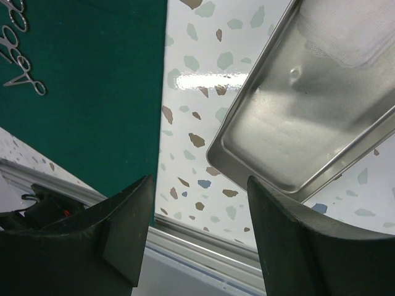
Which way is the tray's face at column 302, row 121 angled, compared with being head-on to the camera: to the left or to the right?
Left.
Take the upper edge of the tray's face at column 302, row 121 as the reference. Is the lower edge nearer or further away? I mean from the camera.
Further away.
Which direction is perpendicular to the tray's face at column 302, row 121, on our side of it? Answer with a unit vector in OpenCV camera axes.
[-0.51, 0.50, -0.70]
